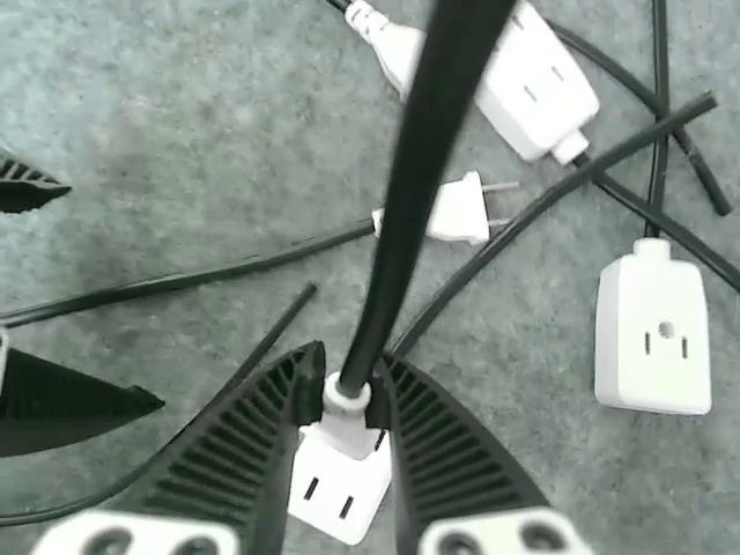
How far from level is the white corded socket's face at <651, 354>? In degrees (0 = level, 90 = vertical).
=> 8°
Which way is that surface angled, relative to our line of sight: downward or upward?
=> Up
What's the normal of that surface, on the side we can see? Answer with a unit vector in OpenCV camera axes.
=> x=-0.01, y=-0.26, z=-0.97
